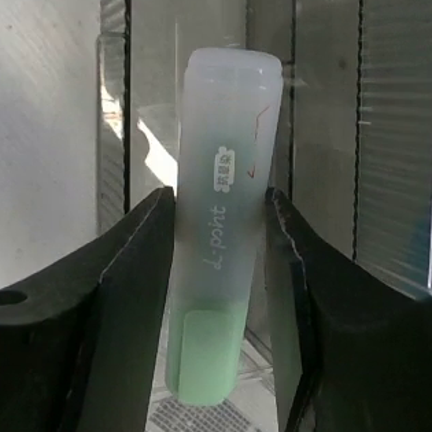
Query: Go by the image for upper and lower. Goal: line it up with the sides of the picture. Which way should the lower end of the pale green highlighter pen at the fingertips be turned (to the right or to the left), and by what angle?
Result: Turn it right by 7°
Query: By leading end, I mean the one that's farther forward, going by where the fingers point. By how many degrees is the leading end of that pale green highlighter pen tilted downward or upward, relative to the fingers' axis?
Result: Up by 60°
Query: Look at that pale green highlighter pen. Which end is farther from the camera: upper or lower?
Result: Lower
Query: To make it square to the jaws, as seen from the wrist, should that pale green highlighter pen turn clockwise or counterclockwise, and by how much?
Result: Turn it CCW by 8°
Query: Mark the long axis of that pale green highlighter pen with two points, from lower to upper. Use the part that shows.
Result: (195, 404) and (239, 49)
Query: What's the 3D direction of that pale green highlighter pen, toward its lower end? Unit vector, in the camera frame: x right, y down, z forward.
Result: (-0.10, 0.87, 0.49)
